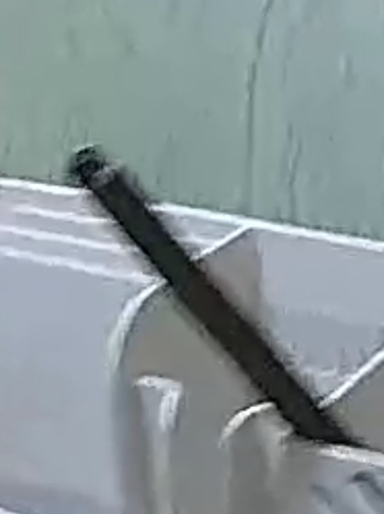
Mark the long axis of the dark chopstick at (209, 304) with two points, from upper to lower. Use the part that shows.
(81, 150) and (341, 458)
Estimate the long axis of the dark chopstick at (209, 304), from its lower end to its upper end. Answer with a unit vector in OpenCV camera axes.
(-0.60, -0.71, -0.36)
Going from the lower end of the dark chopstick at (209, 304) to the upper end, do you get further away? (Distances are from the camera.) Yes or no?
no
